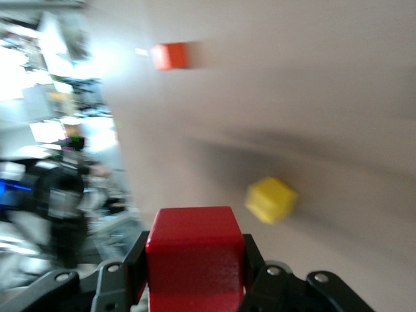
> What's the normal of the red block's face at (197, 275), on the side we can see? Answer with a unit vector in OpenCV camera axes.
[0.04, 0.19, -0.98]
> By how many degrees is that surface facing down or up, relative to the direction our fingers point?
Down by 4 degrees
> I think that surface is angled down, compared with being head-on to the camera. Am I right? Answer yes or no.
Yes
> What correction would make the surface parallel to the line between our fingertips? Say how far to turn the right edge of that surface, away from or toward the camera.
Turn it toward the camera by 4 degrees
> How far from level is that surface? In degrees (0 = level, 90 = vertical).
61 degrees
